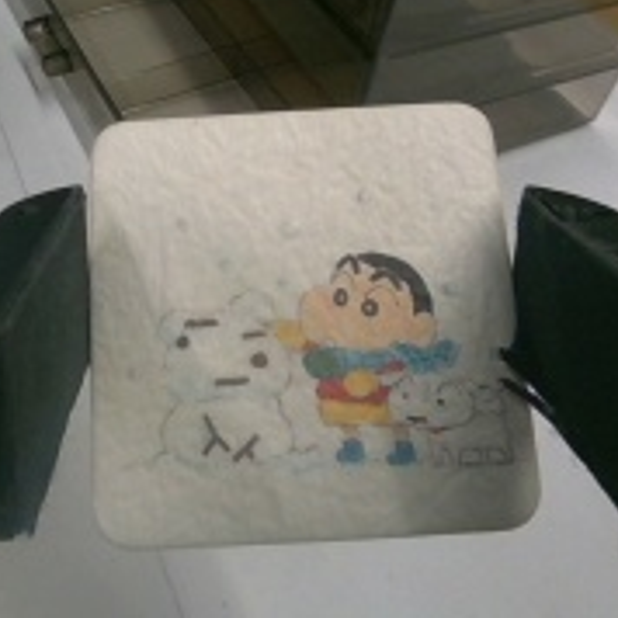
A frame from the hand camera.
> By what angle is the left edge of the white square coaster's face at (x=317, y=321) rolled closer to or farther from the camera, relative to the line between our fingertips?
1 deg farther
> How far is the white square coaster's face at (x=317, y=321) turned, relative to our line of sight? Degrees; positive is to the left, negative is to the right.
-6
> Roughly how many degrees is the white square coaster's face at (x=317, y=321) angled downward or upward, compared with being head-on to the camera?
4 deg up
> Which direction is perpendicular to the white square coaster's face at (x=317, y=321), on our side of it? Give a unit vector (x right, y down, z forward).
x=0.09, y=-0.08, z=-0.99
